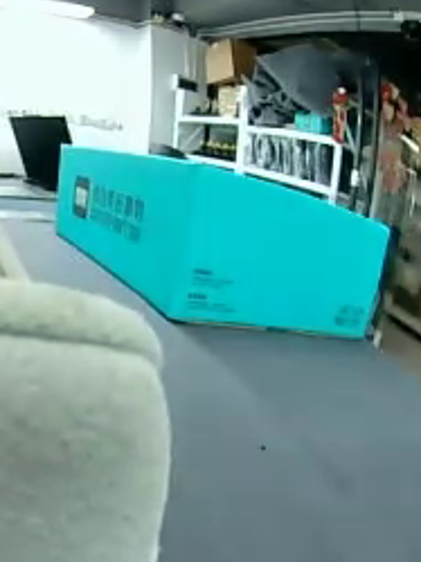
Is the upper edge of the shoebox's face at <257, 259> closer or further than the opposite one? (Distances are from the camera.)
closer

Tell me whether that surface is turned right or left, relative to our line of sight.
right

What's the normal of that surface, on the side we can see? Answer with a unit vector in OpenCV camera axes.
[0.54, 0.32, -0.78]

